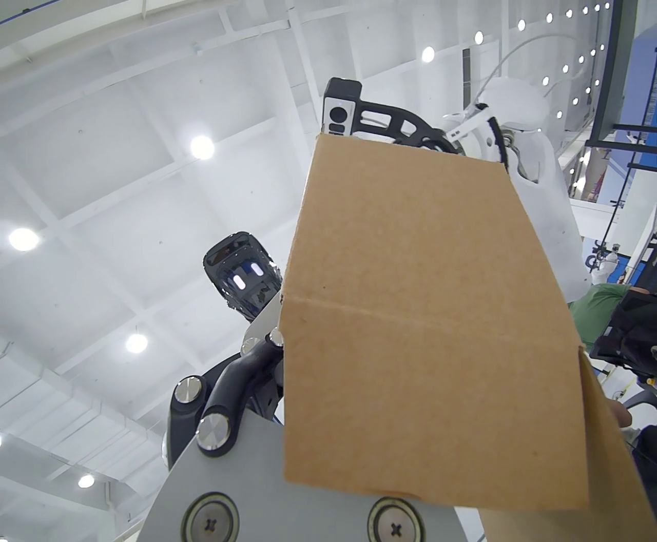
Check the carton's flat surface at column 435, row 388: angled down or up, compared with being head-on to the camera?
Down
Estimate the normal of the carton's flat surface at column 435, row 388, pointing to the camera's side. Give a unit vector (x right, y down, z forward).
[0.01, 0.11, -0.99]
